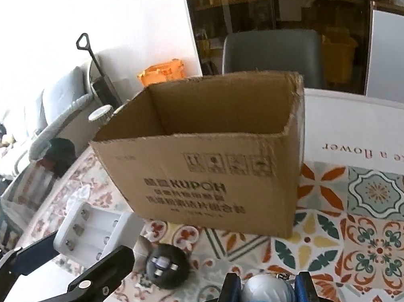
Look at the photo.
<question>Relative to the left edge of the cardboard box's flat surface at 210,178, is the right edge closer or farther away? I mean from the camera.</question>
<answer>Closer</answer>
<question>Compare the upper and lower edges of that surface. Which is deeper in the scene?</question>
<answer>Lower</answer>
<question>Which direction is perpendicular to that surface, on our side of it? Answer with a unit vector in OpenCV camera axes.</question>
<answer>(-0.37, 0.63, -0.68)</answer>
